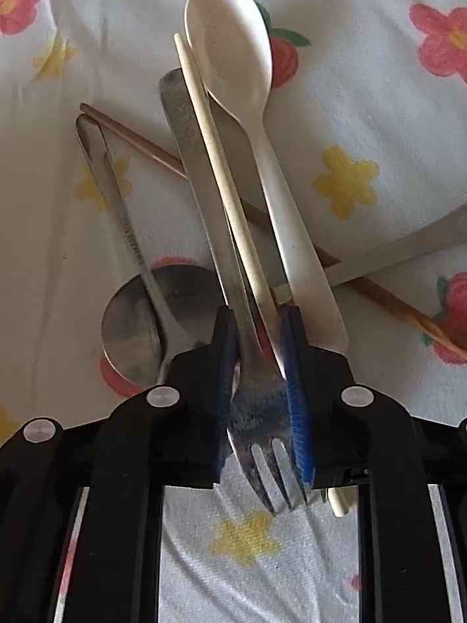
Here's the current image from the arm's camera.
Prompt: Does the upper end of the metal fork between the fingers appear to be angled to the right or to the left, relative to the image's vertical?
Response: Left.

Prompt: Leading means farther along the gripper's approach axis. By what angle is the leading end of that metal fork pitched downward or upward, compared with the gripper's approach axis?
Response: Up by 60°.

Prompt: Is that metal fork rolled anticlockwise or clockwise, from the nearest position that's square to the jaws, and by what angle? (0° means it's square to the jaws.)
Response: Anticlockwise by 17°.

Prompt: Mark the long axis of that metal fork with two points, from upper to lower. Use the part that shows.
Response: (179,69) and (290,508)

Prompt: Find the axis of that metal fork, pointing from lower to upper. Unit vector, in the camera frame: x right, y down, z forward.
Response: x=-0.24, y=-0.97, z=0.04

